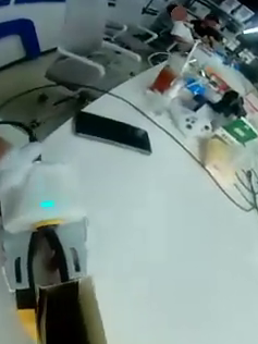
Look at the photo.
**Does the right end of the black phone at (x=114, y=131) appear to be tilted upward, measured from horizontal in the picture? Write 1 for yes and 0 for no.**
0

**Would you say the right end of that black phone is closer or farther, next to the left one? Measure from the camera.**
Farther

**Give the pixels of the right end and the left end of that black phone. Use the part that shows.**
(x=154, y=144) and (x=73, y=121)

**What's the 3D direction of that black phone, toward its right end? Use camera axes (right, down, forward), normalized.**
x=0.87, y=0.23, z=0.43

